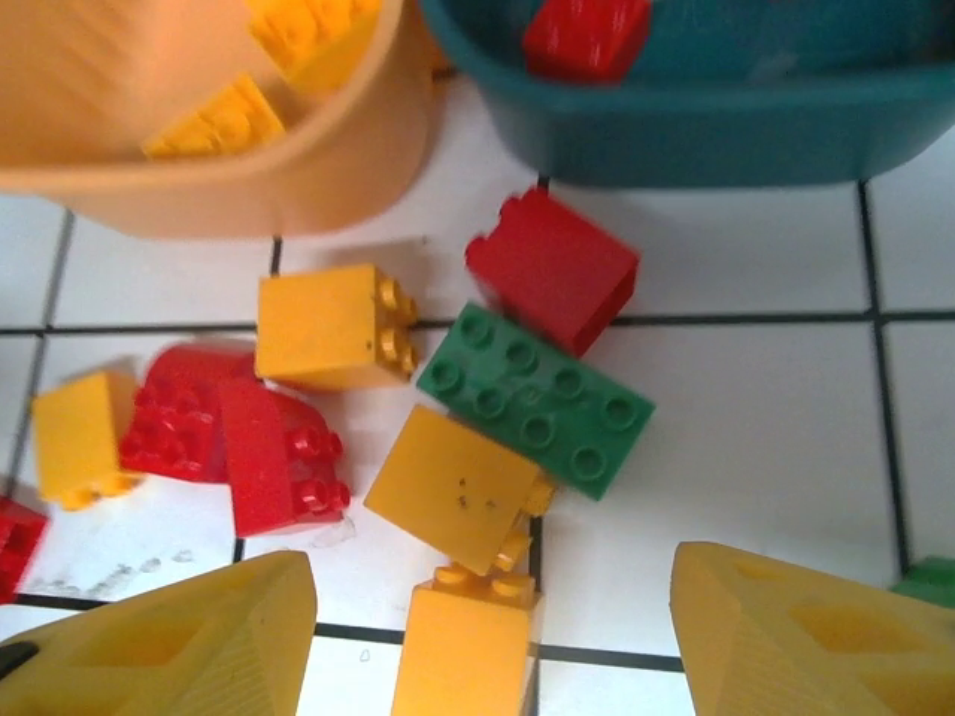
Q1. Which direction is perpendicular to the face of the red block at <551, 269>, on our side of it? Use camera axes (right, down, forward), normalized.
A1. [-0.20, -0.22, -0.95]

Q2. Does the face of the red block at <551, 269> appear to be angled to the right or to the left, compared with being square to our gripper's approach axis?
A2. to the left

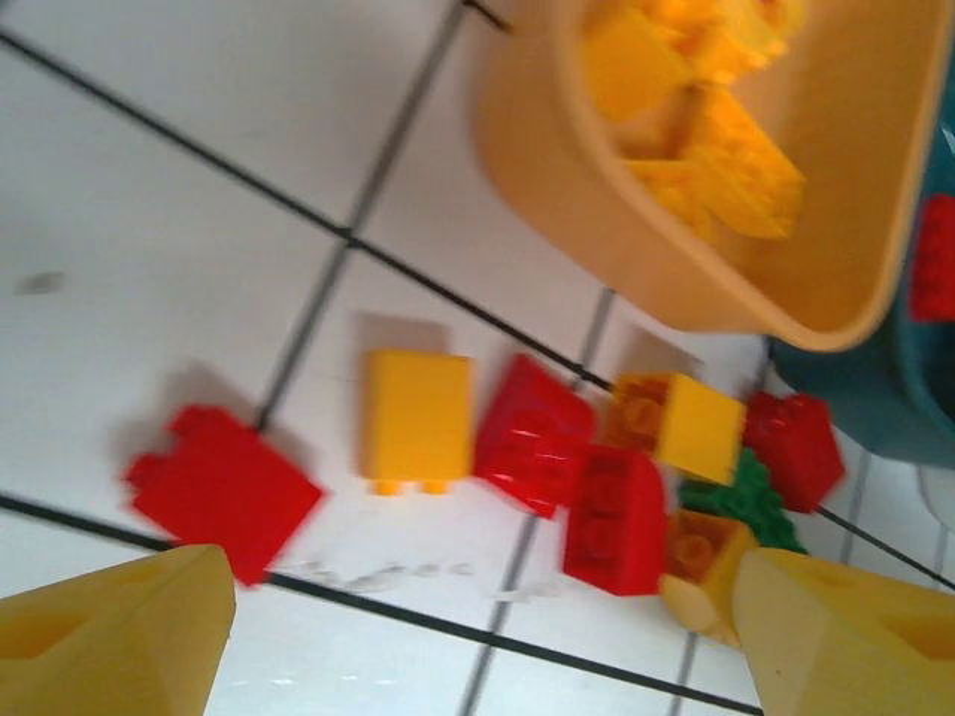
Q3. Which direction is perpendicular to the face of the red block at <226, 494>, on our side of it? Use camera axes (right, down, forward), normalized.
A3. [0.46, -0.05, -0.88]

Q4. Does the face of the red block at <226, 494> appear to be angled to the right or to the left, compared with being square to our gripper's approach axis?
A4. to the right

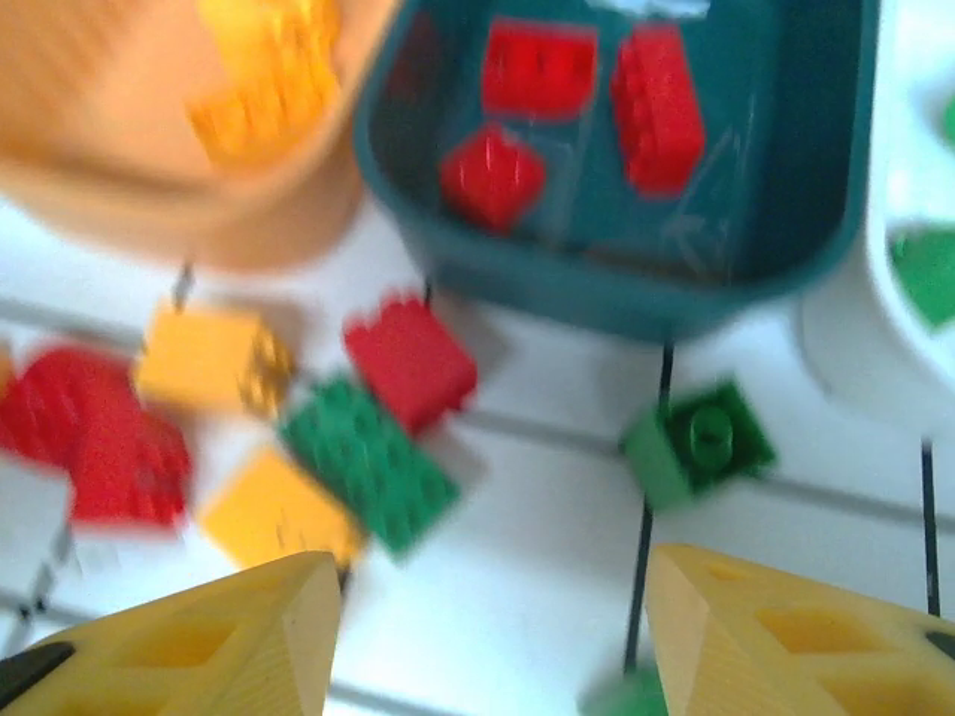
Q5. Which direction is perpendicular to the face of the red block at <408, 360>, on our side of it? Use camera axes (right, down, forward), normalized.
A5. [0.00, -0.36, -0.93]

